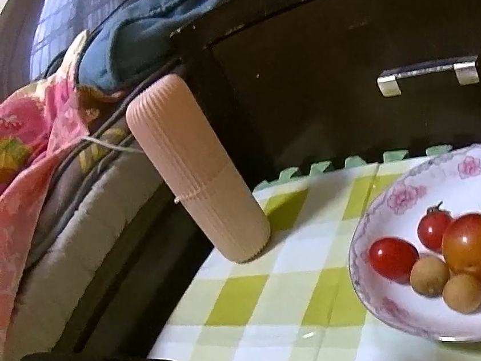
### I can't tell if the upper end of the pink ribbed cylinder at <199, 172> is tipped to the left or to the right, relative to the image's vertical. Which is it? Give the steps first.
Ends: upper <148, 87>; lower <256, 255>
Result: To the left

